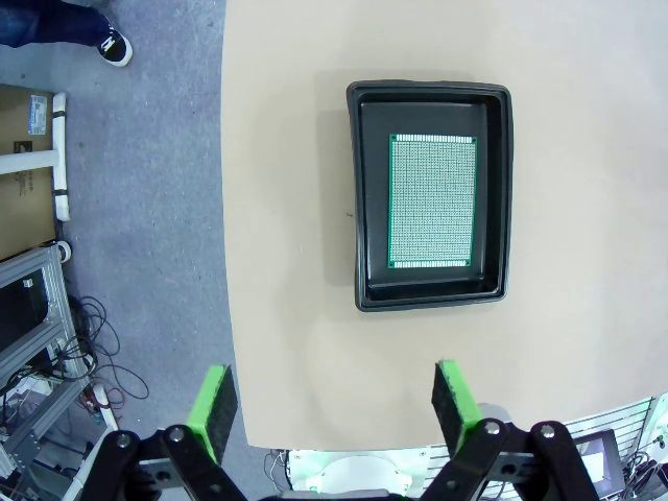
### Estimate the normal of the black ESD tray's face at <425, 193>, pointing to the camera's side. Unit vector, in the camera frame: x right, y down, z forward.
[0.01, 0.26, -0.97]

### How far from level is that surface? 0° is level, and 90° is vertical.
0°

